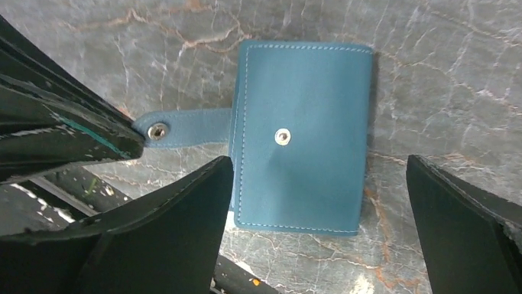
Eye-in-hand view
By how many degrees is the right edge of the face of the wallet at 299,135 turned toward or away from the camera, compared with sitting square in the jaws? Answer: toward the camera by 1 degree
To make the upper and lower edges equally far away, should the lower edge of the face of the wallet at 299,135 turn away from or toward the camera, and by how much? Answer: turn it toward the camera by 2 degrees
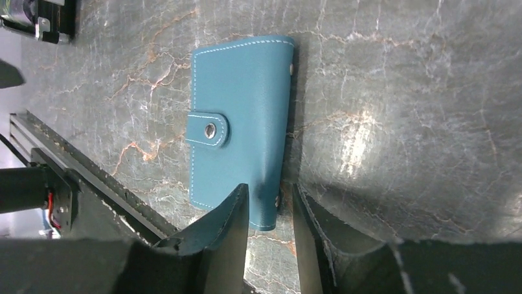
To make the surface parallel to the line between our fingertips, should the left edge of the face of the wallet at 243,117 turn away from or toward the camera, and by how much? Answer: turn it toward the camera by 38 degrees
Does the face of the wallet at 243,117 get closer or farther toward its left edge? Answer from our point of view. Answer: farther
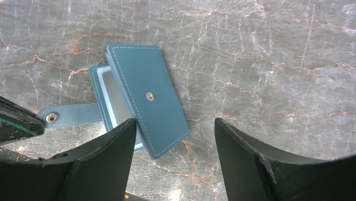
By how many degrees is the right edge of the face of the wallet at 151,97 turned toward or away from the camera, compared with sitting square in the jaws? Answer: away from the camera by 53 degrees
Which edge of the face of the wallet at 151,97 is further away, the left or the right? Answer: the right edge
